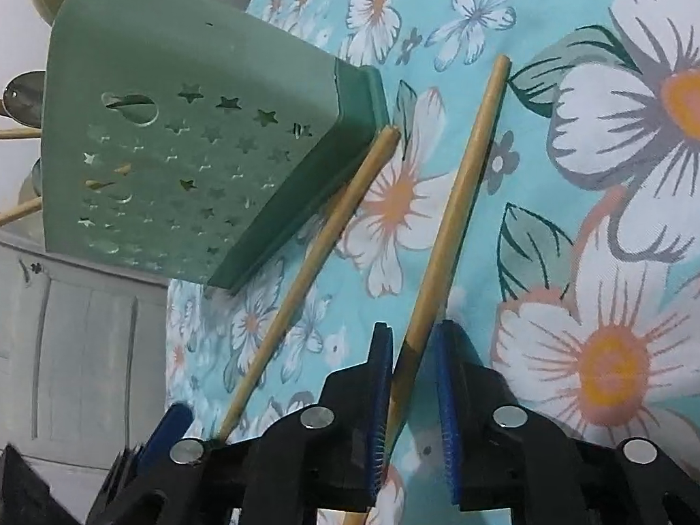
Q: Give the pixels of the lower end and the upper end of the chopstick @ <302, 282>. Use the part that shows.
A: <219, 441> and <394, 126>
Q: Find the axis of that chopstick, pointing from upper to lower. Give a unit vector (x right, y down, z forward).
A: x=-0.48, y=0.77, z=0.43
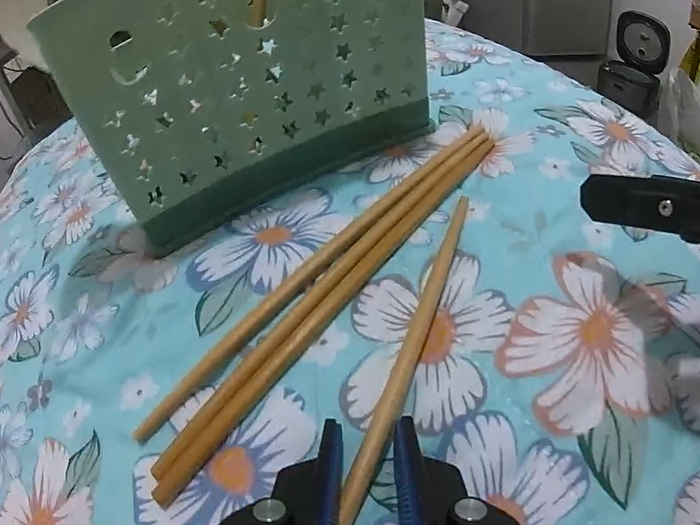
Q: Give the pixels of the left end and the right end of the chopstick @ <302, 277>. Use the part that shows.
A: <136, 440> and <482, 128>
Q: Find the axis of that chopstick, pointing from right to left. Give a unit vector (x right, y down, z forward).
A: x=-0.66, y=0.60, z=-0.45
